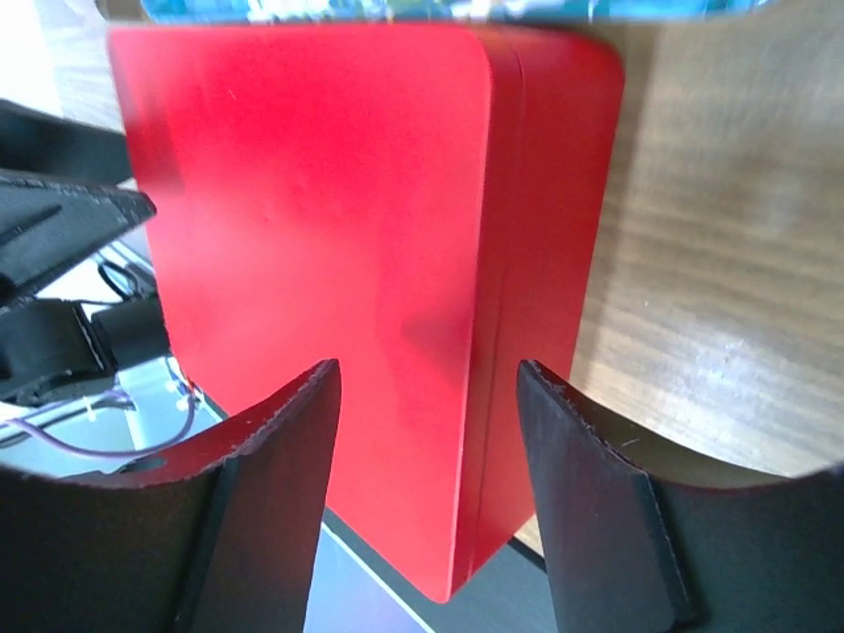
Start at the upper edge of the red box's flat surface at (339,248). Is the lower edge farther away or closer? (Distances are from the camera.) farther away
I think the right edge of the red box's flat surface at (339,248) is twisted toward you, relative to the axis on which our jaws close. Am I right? yes
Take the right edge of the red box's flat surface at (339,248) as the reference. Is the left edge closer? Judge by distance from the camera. no
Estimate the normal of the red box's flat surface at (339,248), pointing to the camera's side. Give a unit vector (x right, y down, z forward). (-0.69, 0.31, -0.66)
